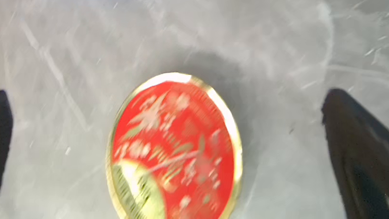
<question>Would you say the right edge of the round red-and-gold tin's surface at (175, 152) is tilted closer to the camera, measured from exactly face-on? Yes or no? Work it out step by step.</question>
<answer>Normal (right, down, forward): x=-0.14, y=-0.03, z=-0.99
Result: yes</answer>
